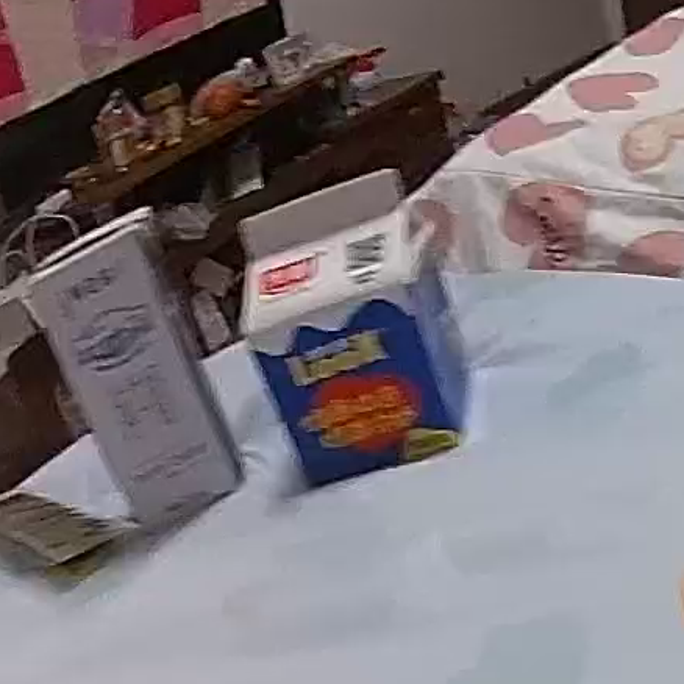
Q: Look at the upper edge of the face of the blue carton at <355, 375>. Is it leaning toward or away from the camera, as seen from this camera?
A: toward
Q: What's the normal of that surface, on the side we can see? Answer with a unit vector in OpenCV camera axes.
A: [-0.14, 0.42, -0.90]
